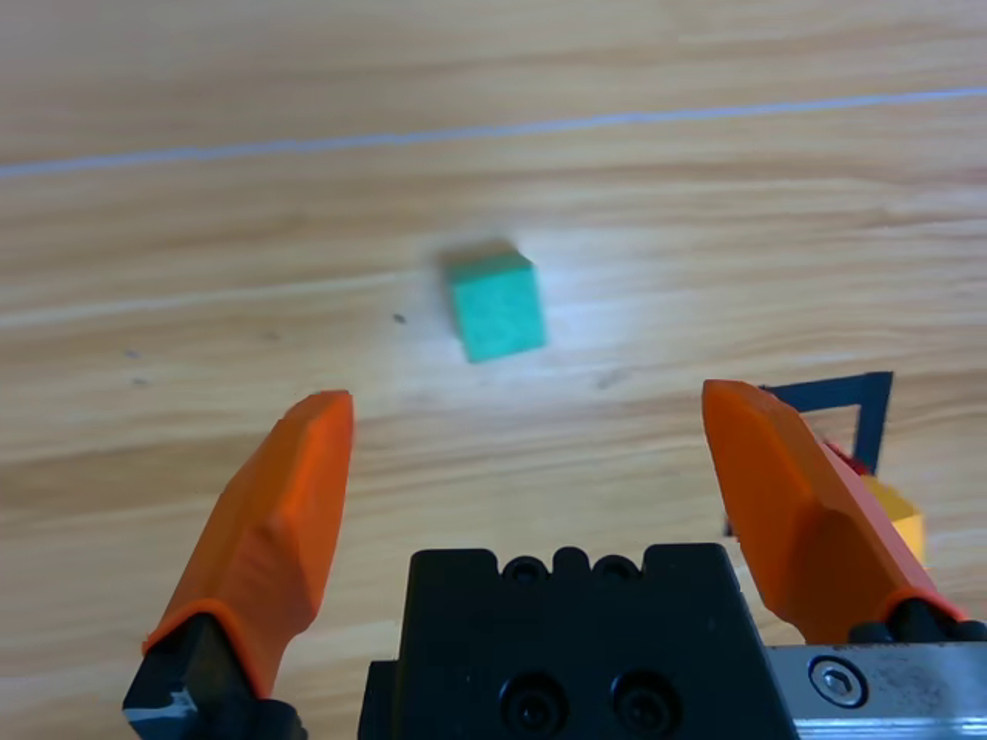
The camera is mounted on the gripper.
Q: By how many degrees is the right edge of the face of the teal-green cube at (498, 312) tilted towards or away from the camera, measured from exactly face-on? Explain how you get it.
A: Normal (right, down, forward): (0.13, 0.31, -0.94)
Result: away from the camera by 8 deg
